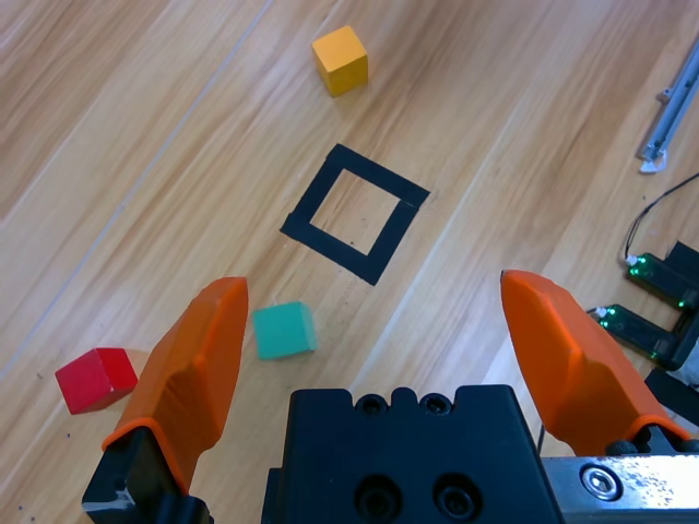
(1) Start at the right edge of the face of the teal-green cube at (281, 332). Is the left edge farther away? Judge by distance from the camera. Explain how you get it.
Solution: Normal (right, down, forward): [-0.09, -0.21, -0.97]
Result: Yes
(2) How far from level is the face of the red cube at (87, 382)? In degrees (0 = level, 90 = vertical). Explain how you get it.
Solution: Normal (right, down, forward): [-0.12, -0.21, -0.97]
Up: [-0.10, -0.22, -0.97]
Result: 1 degree
